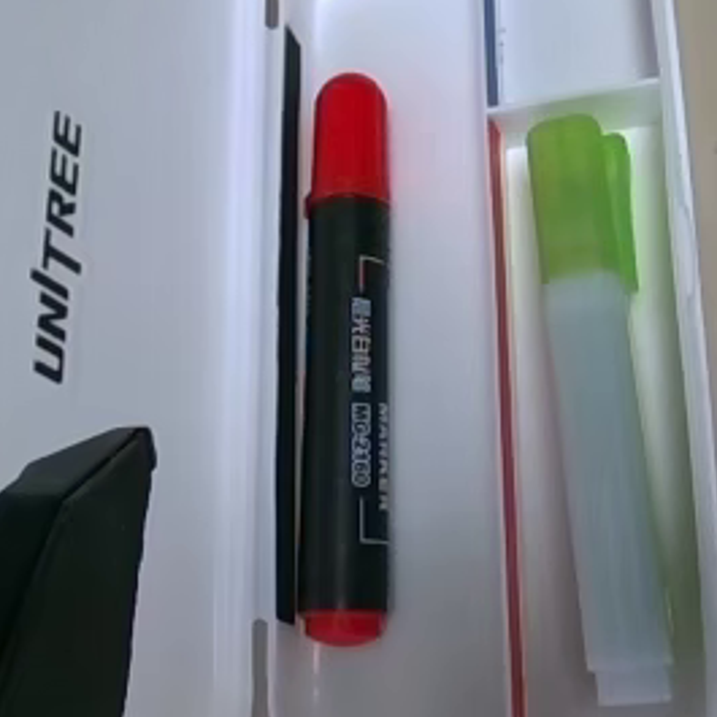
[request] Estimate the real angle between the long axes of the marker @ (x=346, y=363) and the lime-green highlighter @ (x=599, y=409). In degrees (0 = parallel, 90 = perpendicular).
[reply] 8 degrees
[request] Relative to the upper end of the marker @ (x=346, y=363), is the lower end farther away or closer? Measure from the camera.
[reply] closer
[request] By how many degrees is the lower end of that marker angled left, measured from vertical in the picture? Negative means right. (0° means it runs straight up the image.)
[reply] 1
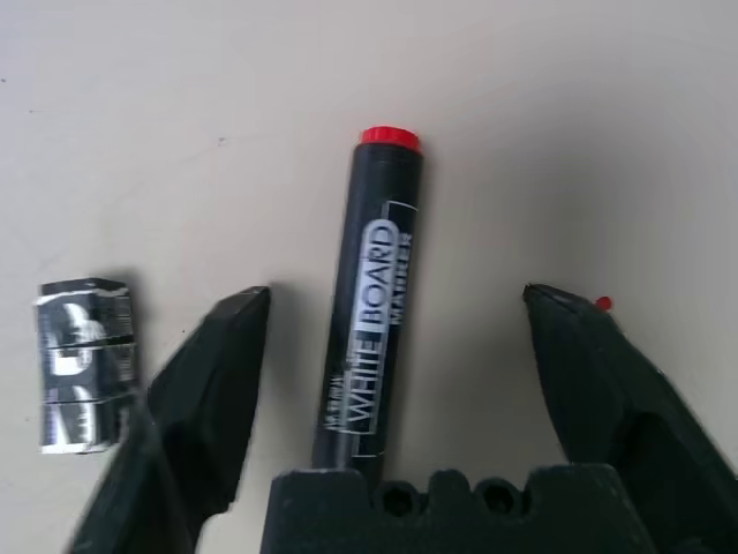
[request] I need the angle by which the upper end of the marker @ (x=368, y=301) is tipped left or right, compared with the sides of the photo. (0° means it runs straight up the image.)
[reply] 8 degrees right
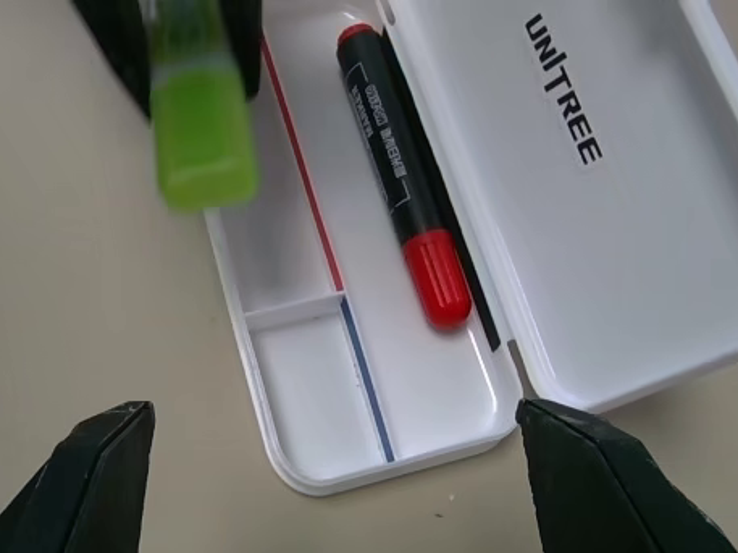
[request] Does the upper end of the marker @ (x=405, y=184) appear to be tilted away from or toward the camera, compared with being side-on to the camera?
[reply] away
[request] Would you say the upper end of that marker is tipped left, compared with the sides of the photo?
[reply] yes
